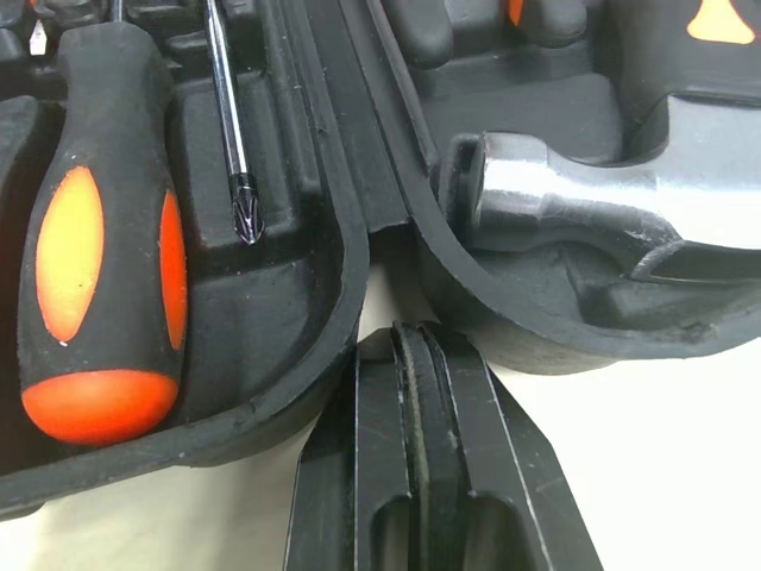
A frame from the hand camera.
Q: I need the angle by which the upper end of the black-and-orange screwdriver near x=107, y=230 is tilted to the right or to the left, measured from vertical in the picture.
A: 3° right
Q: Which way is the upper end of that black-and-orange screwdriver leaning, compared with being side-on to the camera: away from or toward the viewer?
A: away
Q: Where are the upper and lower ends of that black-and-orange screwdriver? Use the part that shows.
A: x=121, y=2 and x=94, y=445
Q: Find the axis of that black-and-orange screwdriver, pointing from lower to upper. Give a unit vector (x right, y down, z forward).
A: x=-0.20, y=-0.88, z=0.44
